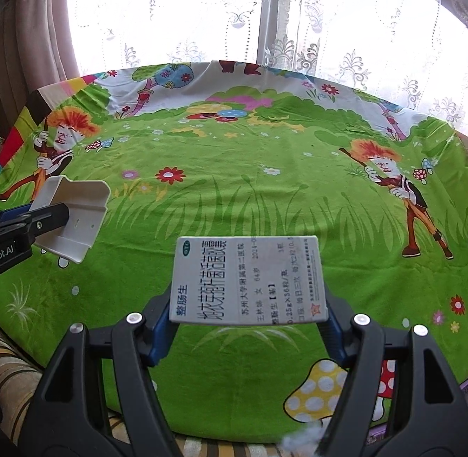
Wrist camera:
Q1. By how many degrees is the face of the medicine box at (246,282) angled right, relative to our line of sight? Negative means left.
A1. -1

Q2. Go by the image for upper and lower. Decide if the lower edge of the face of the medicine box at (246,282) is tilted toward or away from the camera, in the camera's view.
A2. toward the camera

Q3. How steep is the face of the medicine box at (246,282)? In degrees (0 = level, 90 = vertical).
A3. 9 degrees

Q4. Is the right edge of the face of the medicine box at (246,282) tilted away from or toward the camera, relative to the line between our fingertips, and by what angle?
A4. 0 degrees

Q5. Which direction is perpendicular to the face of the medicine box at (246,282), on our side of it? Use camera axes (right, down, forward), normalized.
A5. (-0.07, -0.47, -0.88)

